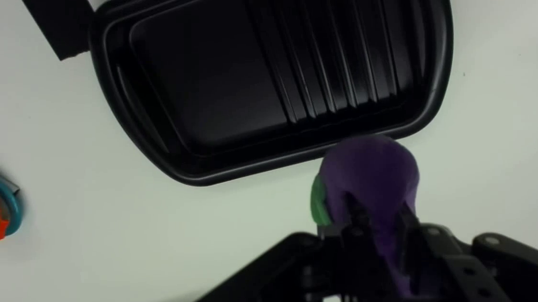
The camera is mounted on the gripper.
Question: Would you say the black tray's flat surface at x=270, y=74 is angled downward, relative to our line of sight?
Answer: Yes

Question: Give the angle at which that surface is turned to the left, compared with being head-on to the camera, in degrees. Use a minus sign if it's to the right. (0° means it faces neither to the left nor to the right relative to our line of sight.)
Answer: 10

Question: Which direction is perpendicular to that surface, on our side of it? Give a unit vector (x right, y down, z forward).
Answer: x=-0.17, y=0.44, z=-0.88

